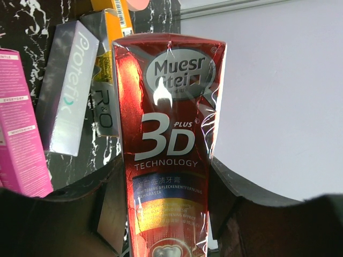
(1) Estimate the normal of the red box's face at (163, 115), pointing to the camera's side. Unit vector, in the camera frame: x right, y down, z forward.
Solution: x=0.00, y=0.29, z=-0.96
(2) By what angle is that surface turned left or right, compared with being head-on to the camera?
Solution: 2° left
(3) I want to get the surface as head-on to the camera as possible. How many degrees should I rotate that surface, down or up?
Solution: Turn it 13° up
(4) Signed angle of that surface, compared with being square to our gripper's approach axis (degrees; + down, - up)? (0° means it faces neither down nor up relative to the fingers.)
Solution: -32
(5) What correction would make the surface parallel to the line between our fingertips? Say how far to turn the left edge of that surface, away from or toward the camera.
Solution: 0°
